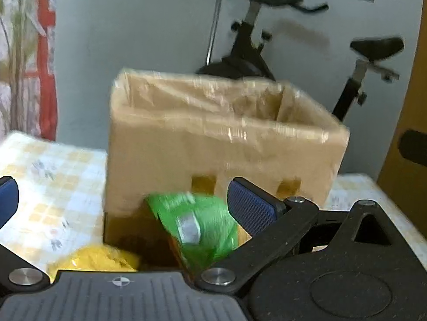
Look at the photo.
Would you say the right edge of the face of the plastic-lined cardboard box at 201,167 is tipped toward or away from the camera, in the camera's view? Away from the camera
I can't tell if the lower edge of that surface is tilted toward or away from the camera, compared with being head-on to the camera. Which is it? Away from the camera
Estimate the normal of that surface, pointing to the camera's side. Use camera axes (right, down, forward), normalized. (0.17, 0.49, -0.86)
